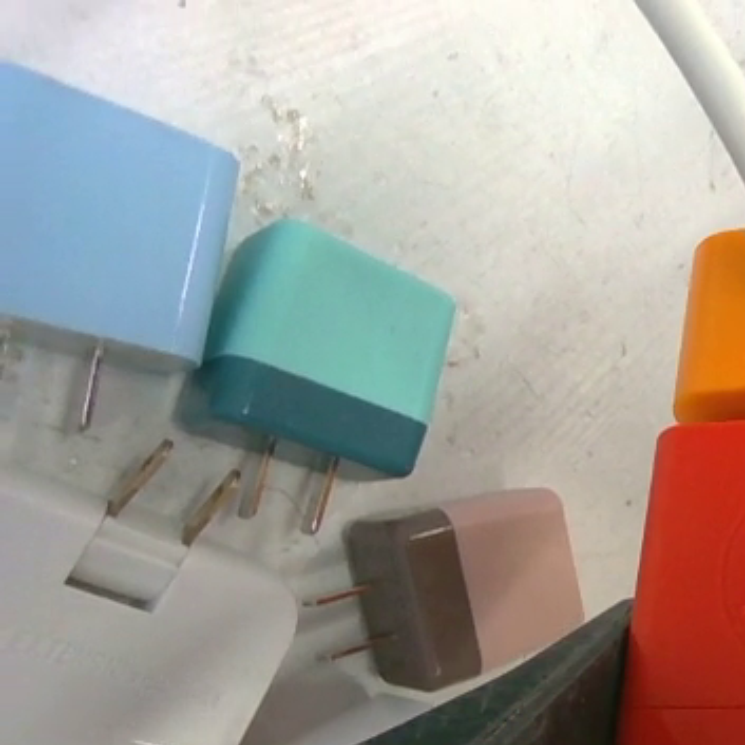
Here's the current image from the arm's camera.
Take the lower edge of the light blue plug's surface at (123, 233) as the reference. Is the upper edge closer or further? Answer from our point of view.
further
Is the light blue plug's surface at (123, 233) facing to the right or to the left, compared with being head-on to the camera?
right
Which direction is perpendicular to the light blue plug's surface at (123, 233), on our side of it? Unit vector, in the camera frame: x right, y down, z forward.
[0.41, -0.11, -0.90]
